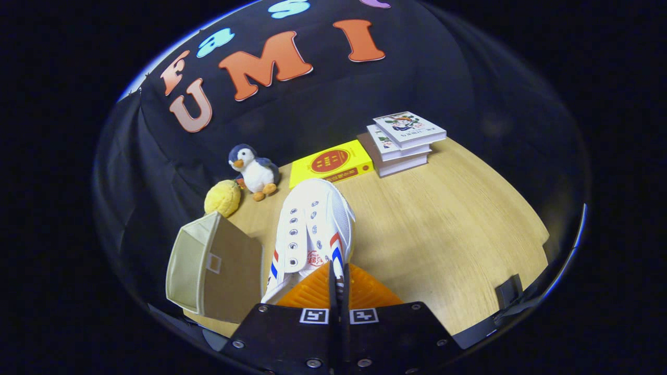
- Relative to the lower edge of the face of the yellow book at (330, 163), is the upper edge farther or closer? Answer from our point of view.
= farther
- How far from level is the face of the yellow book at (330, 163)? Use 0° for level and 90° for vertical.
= 0 degrees
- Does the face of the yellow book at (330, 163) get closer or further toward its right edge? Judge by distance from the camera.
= closer
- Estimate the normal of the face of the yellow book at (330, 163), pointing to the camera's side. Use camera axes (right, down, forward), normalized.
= [-0.32, -0.70, -0.64]
